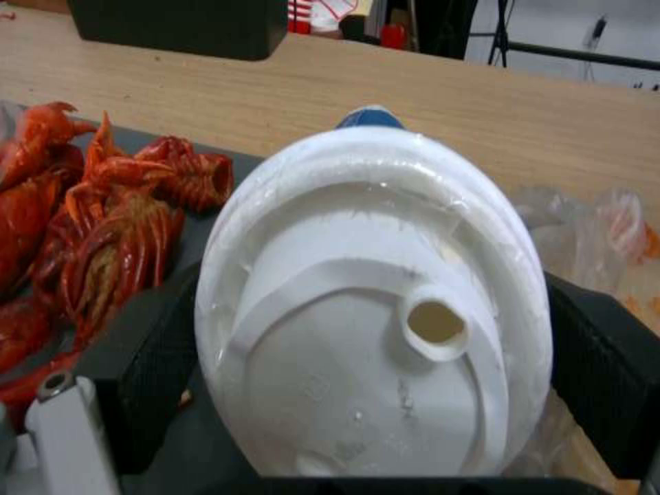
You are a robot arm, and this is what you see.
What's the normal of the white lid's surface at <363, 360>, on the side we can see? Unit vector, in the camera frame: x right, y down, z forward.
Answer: (-0.15, 0.44, -0.89)
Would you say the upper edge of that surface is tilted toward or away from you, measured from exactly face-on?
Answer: Toward.
